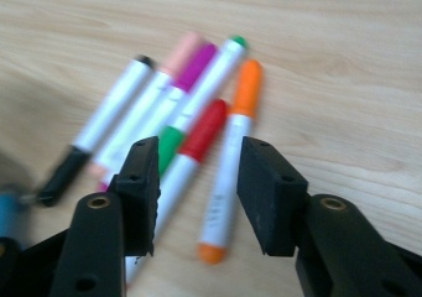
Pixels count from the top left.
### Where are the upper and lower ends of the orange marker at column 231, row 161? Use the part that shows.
column 253, row 60 and column 208, row 263

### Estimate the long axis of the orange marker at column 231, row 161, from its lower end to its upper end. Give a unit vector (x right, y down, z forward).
(0.23, -0.91, 0.35)

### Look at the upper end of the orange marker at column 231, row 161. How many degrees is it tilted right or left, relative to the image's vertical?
12 degrees right.

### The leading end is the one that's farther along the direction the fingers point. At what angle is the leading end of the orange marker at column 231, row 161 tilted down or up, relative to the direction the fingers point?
53 degrees up.

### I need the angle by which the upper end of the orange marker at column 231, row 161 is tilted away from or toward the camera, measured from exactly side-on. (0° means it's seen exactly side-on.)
22 degrees away.

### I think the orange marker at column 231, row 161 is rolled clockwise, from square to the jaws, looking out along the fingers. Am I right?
Yes.

